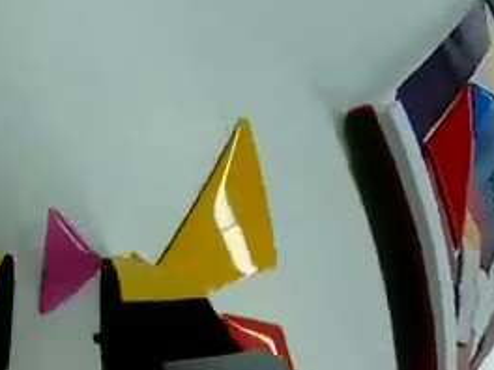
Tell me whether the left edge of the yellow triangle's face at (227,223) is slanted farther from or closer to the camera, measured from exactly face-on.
Closer
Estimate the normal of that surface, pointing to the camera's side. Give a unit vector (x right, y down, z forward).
x=0.43, y=0.02, z=-0.90
